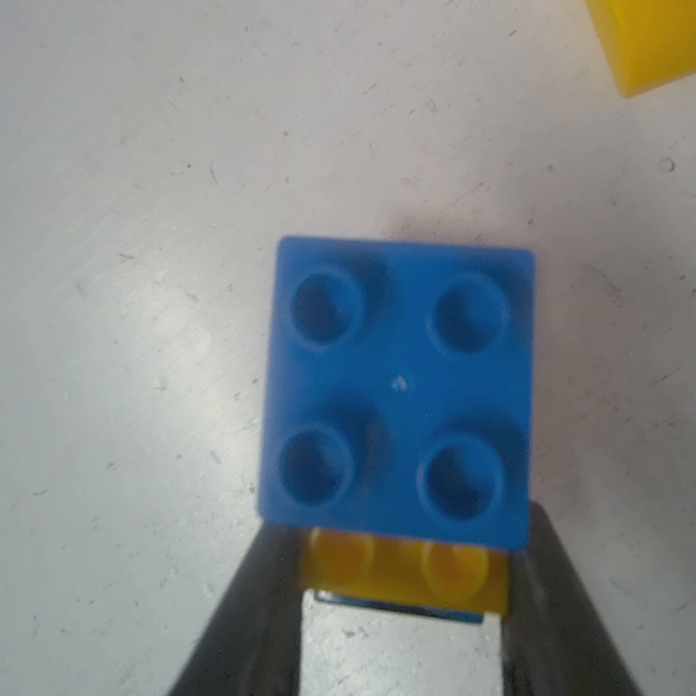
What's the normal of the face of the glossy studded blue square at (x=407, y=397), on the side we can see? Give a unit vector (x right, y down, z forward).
[-0.08, 0.03, -1.00]
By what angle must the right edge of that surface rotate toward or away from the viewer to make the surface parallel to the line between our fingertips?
Turn it away from the viewer by 4 degrees.
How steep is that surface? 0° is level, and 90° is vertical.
6 degrees.
